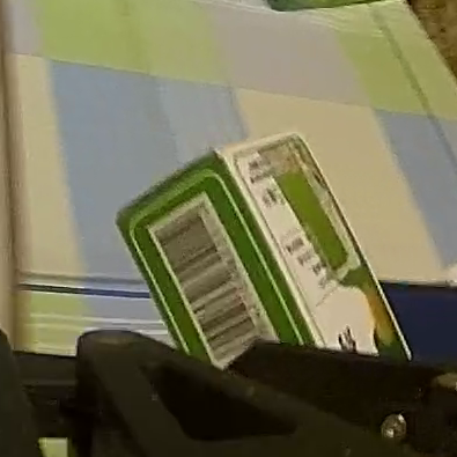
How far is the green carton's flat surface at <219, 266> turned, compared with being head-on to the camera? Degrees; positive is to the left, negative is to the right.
12
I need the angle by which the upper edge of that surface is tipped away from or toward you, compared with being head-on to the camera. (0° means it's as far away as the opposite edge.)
Toward by 5°
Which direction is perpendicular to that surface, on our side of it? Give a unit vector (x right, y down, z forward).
(-0.20, 0.05, -0.98)
